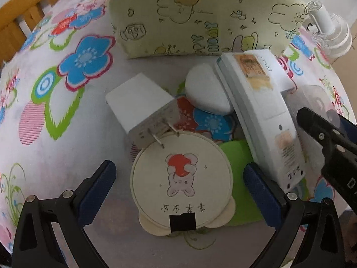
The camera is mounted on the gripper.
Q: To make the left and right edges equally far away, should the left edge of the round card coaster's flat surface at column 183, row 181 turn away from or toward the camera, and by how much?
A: 0°
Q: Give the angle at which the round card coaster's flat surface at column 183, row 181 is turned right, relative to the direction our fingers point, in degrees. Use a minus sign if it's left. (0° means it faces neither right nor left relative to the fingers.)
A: -3
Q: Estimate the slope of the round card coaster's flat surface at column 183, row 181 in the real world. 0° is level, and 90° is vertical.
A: 6°
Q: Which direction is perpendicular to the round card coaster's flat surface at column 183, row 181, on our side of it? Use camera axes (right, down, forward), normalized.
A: x=-0.03, y=-0.34, z=-0.94
